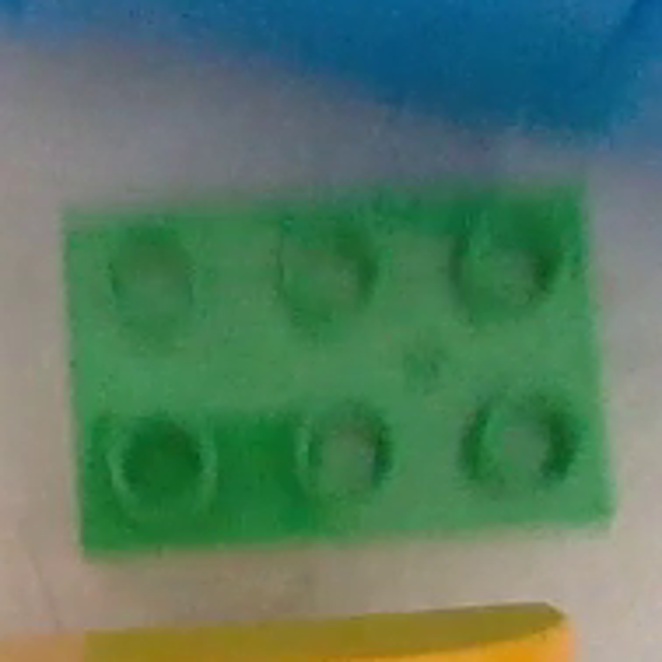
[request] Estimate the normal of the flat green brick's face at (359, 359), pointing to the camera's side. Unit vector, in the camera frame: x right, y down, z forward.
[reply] [0.14, -0.14, -0.98]
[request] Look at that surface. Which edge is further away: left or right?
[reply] The right edge.
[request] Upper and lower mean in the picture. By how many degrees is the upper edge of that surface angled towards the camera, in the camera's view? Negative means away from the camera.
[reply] -7
